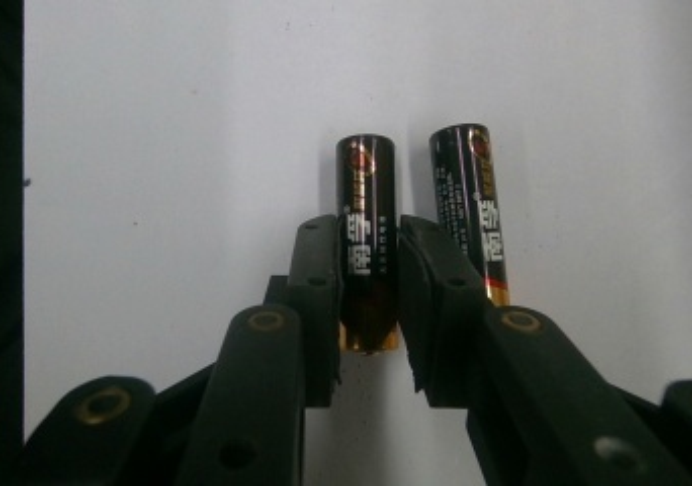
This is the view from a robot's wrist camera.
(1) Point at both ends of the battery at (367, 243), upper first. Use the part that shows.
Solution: (361, 134) and (373, 353)
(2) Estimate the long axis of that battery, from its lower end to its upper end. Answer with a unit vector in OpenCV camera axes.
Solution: [-0.05, -1.00, 0.03]
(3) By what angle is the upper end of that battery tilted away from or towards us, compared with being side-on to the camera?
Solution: 1° away from us
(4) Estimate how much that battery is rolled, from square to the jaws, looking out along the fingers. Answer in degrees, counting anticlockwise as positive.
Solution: 3
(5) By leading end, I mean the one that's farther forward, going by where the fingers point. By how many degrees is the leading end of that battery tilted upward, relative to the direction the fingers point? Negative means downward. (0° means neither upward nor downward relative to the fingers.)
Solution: 70
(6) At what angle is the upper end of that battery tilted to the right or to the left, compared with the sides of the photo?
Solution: 3° to the left
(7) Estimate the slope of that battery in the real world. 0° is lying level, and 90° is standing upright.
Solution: 3°
